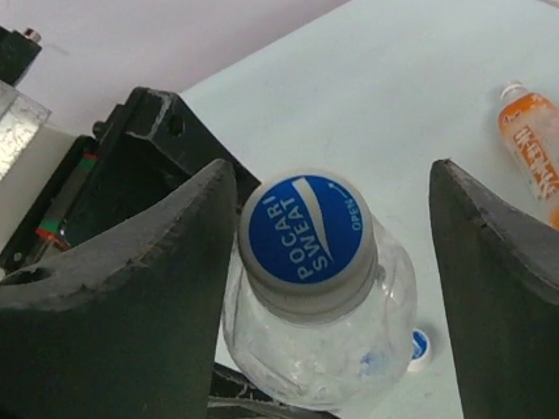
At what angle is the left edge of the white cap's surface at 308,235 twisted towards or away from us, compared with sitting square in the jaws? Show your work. Normal (right, down, forward): x=-0.07, y=-0.19, z=-0.98
Line between the fingertips: x=0.99, y=0.00, z=-0.11
Result: 2° towards.
